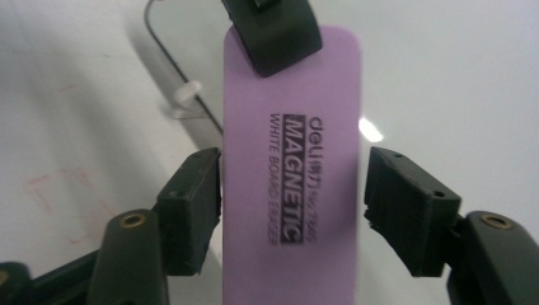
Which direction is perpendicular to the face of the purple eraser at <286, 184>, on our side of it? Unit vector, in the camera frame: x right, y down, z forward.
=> (0.00, 0.02, -1.00)
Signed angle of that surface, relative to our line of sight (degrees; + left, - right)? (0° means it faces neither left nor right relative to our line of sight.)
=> -4
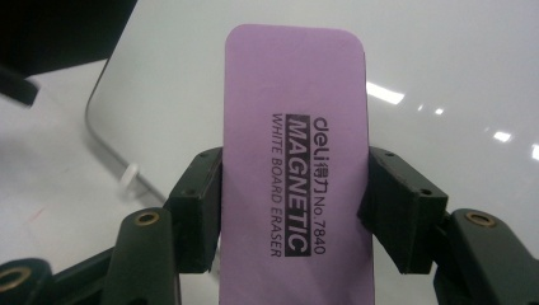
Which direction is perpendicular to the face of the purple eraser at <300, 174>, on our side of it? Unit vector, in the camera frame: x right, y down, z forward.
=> (0.06, -0.10, -0.99)
